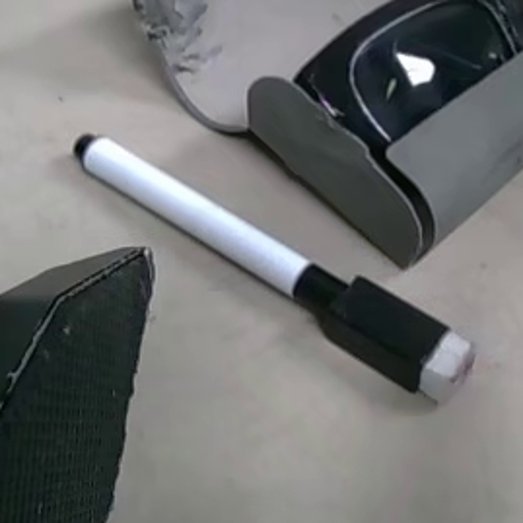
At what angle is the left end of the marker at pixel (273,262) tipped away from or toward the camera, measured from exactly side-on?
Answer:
Away from the camera by 29°
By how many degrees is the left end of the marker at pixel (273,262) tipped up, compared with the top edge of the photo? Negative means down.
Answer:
32
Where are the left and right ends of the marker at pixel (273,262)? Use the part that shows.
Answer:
(78,140) and (464,381)
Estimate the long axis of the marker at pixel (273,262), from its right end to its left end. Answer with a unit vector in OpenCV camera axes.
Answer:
[-0.75, -0.48, 0.46]
